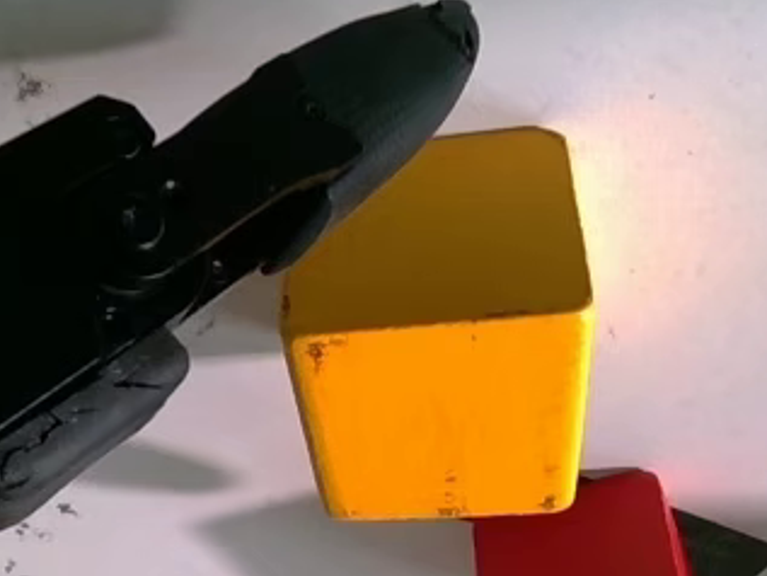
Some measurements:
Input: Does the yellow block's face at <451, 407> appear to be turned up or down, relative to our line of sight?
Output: Down
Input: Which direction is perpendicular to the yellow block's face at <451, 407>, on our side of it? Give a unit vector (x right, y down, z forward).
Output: x=-0.03, y=0.62, z=-0.78
